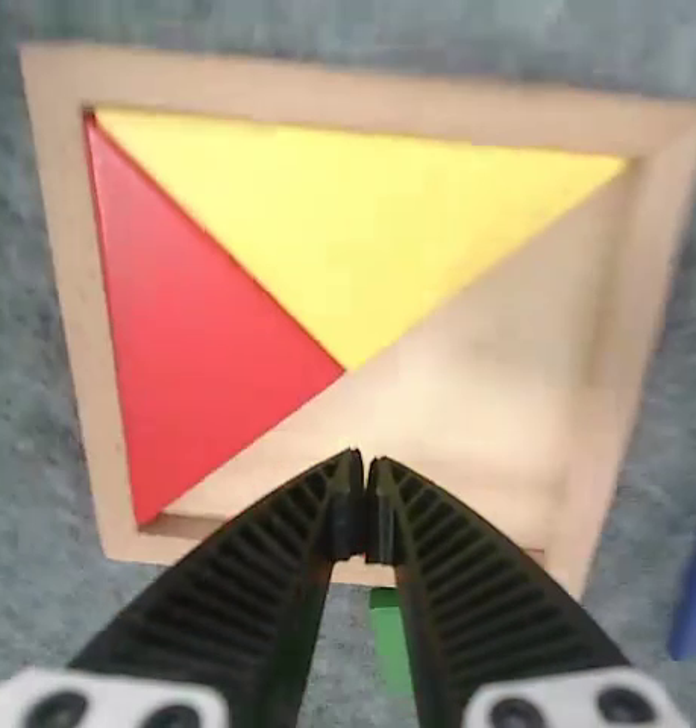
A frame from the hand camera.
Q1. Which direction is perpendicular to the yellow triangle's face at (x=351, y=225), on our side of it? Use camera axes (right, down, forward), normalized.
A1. [-0.11, 0.47, -0.87]

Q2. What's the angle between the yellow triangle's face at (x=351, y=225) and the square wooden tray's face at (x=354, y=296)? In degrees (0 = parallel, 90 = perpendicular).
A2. 2°.

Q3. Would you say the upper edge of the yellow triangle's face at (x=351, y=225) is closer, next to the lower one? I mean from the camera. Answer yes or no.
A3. Yes.

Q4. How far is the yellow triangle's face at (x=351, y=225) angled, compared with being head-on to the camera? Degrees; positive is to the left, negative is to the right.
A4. 7

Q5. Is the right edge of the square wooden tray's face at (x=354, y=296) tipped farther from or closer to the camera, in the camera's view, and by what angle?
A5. 5° closer to the camera.

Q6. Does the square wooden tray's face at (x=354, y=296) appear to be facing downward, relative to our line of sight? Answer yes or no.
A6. Yes.

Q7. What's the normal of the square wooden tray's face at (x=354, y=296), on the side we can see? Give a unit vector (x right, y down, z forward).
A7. [-0.09, 0.49, -0.87]

